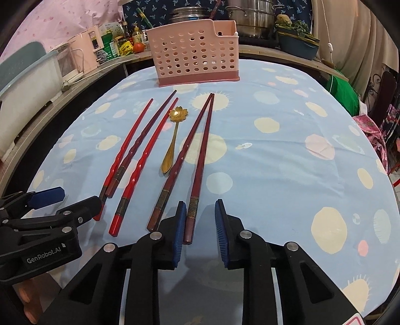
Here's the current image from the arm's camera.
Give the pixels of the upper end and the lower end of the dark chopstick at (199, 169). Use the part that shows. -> (213, 93) and (186, 244)
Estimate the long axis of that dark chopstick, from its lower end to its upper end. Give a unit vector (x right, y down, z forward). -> x=0.14, y=-0.76, z=0.63
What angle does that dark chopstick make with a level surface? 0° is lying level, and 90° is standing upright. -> 0°.
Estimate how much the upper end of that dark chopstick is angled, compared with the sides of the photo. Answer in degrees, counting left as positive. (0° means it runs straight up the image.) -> -10
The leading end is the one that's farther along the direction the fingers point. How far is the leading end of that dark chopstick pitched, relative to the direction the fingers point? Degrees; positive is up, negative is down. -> 38
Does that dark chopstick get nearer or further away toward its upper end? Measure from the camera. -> Further away.
